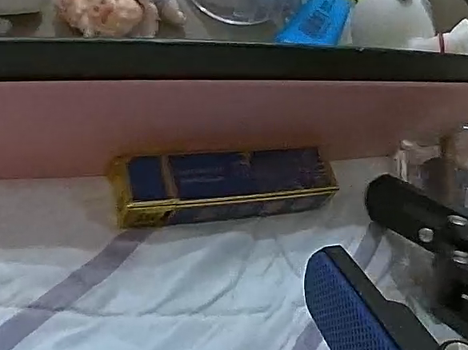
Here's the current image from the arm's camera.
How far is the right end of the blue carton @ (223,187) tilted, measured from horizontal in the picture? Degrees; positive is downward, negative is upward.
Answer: -4
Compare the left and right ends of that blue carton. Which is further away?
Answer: right
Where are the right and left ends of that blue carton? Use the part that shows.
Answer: (335,178) and (110,194)
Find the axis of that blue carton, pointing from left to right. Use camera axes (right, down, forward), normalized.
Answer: (0.90, -0.05, 0.43)
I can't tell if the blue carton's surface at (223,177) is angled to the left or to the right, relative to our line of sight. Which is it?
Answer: right
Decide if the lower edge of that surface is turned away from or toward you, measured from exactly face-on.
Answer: toward
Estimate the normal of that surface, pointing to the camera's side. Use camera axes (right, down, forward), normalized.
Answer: (0.36, -0.47, -0.80)
